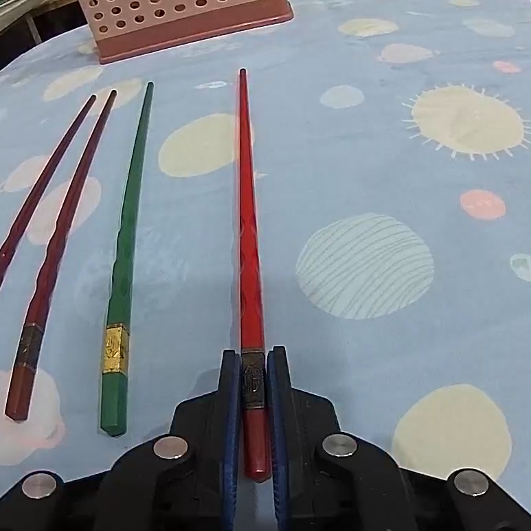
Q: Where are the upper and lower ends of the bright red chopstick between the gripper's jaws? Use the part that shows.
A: (242, 69) and (258, 481)
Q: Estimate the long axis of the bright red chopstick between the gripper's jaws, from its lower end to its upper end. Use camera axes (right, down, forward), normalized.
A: (-0.05, -0.76, 0.65)
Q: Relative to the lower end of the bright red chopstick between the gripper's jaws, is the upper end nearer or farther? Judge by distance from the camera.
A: farther
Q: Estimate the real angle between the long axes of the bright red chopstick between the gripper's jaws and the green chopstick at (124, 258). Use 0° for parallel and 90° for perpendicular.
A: 5 degrees
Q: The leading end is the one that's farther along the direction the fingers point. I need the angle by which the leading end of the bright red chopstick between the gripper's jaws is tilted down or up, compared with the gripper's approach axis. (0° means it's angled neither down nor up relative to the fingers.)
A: 33 degrees up
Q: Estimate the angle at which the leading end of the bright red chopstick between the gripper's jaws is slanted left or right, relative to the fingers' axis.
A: 3 degrees left
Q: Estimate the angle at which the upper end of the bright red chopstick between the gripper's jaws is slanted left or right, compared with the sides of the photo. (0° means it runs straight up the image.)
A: 2 degrees left
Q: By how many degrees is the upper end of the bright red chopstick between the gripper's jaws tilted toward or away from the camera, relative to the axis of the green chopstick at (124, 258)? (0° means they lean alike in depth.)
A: 0 degrees
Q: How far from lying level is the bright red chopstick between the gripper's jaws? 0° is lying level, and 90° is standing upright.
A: 1 degree
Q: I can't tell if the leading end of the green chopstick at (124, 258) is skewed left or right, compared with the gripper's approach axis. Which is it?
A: left
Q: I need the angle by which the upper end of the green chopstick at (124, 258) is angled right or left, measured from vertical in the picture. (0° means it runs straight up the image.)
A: 6 degrees right
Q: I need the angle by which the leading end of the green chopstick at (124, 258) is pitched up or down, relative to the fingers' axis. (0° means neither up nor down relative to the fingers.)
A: 33 degrees up
